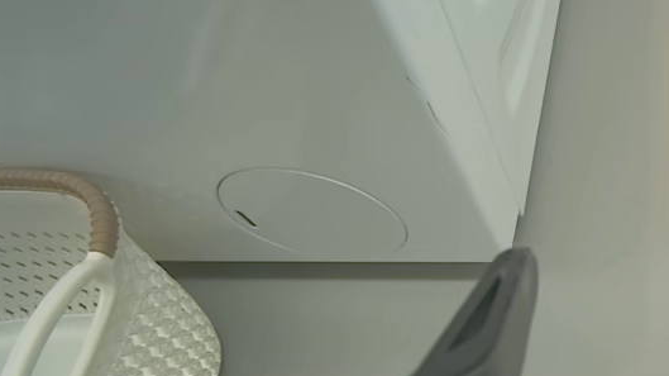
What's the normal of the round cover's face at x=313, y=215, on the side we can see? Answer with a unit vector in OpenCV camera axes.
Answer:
[-0.27, 0.82, -0.51]
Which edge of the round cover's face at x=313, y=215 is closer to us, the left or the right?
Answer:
Right.
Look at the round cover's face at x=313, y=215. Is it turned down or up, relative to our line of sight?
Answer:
Down.
